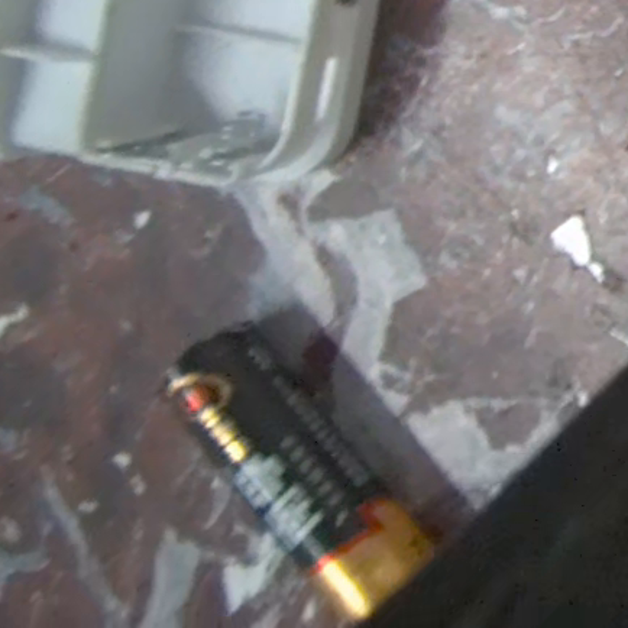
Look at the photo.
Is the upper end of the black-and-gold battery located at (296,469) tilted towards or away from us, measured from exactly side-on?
away from us
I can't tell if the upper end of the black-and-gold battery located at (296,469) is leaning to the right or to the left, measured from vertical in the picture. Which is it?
to the left
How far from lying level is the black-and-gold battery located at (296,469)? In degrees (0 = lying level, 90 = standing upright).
1 degree
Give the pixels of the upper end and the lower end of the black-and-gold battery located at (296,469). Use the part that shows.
(194,344) and (397,591)
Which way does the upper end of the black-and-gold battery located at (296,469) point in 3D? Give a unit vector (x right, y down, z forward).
[-0.60, -0.75, 0.27]
